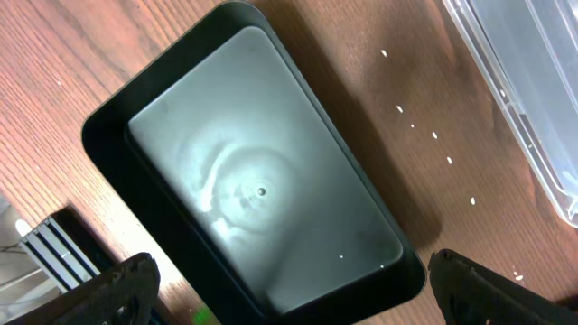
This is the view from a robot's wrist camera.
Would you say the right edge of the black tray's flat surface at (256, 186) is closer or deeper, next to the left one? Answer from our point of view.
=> Closer.
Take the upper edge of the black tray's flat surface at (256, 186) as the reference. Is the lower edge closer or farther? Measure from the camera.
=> Farther.
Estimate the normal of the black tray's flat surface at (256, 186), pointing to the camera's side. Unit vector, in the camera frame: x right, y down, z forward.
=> (-0.15, 0.25, -0.96)
